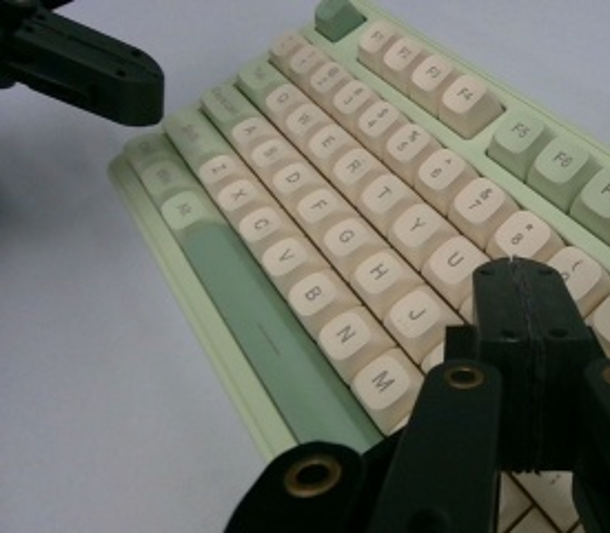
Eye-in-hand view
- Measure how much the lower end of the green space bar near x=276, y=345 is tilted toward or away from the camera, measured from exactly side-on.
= toward by 39 degrees
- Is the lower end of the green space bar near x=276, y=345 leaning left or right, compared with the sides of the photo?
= right
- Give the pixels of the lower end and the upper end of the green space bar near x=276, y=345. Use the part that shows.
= x=351, y=462 and x=200, y=225
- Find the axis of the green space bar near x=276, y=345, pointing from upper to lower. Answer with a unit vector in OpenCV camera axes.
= [0.44, 0.60, -0.67]
